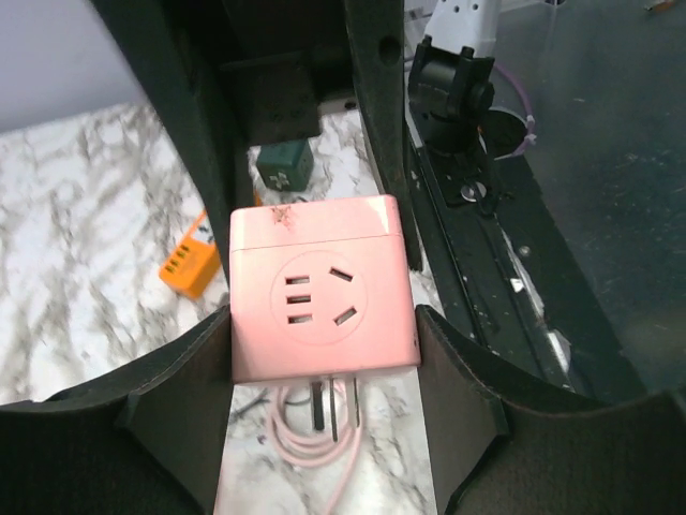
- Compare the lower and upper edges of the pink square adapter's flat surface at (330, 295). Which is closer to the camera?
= the lower edge
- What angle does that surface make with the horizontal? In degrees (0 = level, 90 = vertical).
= 13 deg
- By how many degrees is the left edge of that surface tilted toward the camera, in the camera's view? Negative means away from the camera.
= -2
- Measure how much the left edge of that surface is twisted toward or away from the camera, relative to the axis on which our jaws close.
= 0 deg
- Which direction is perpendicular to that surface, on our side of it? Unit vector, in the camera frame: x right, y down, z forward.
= (-0.01, -0.35, -0.94)
